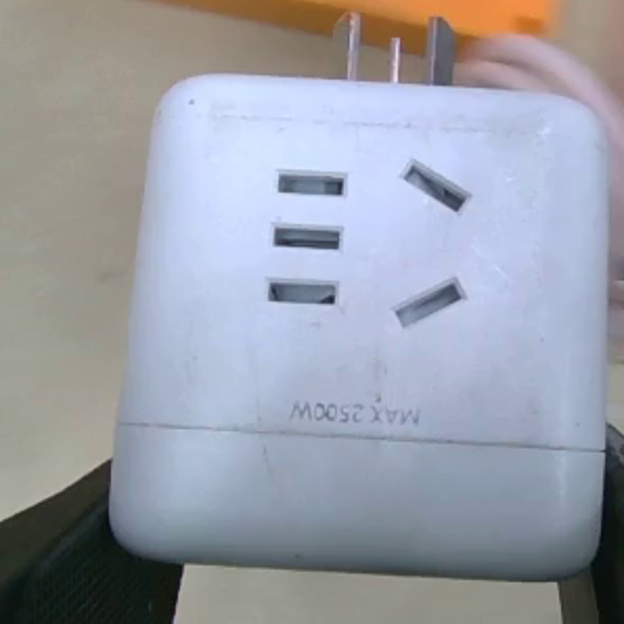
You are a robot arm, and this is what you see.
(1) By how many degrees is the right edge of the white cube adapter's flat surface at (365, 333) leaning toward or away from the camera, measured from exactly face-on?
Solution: 2 degrees toward
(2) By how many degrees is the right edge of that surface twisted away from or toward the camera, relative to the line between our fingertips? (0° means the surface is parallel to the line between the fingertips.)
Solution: 1 degree away
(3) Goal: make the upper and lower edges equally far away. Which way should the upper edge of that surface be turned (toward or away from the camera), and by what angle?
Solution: Turn it 7 degrees toward the camera
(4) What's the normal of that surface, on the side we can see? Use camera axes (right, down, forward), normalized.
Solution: x=-0.10, y=-0.15, z=-0.98
